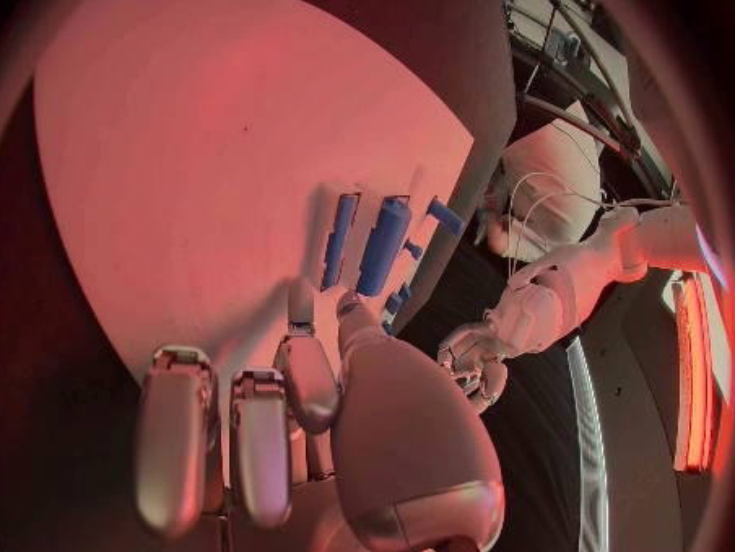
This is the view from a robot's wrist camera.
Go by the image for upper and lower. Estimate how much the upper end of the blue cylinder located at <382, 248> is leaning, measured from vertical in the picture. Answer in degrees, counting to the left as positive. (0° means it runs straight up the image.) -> -21
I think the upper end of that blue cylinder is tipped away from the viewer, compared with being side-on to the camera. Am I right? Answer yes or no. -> no
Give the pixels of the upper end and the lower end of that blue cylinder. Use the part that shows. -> <400, 200> and <364, 295>
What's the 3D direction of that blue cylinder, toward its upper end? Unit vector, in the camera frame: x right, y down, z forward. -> x=0.35, y=-0.76, z=-0.55
